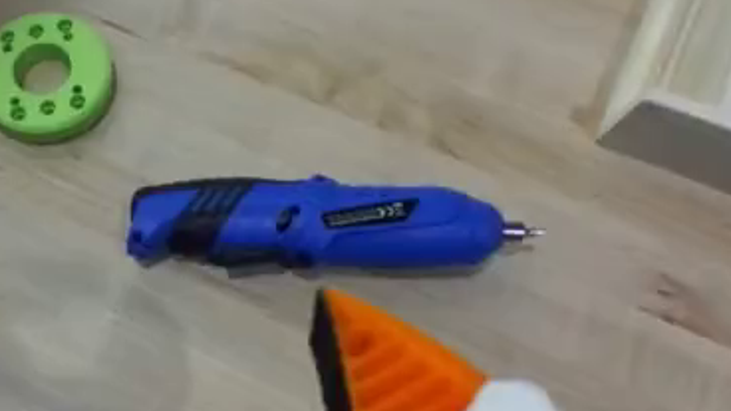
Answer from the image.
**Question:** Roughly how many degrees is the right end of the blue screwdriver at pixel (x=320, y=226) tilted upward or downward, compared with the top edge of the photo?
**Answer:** 2 deg downward

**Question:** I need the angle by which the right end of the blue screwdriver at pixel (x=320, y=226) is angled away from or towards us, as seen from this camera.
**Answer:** 6 deg away from us

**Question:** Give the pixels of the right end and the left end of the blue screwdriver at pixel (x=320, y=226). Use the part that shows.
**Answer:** (x=543, y=234) and (x=128, y=219)

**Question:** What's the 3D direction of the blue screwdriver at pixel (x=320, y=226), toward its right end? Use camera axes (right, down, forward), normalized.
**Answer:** [0.99, 0.05, 0.16]

